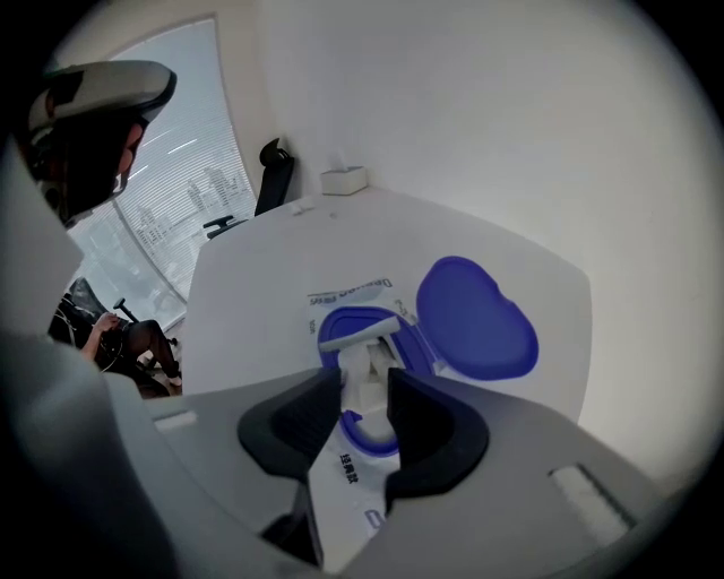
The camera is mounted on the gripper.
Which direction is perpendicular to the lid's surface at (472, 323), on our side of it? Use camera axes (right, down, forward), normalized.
(-0.30, -0.44, -0.85)
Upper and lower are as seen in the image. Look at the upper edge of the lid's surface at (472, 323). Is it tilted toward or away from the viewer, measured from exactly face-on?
away from the viewer
